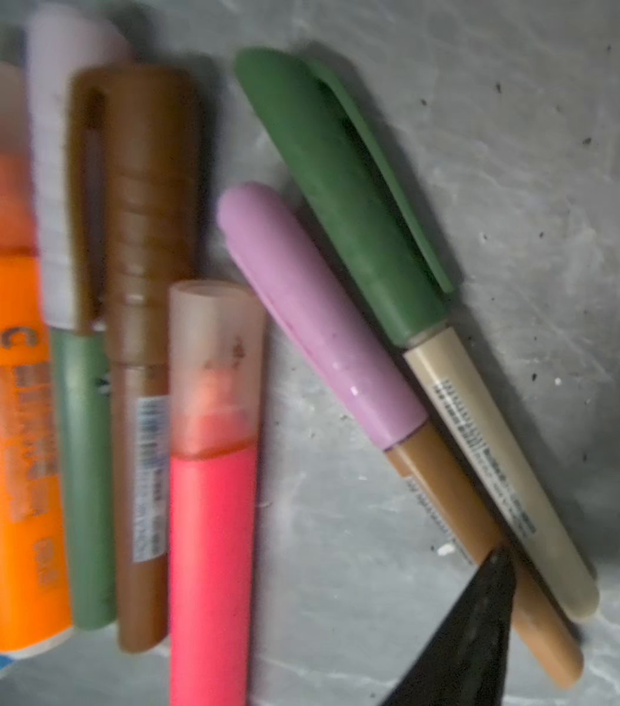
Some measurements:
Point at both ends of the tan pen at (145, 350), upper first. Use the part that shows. (155, 60) and (132, 655)
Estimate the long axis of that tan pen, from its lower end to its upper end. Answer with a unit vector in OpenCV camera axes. x=0.10, y=-0.93, z=-0.37
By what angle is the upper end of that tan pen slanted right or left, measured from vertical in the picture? right by 2 degrees
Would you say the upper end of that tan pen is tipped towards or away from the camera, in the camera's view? towards the camera
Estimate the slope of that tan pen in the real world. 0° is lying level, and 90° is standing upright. 0 degrees
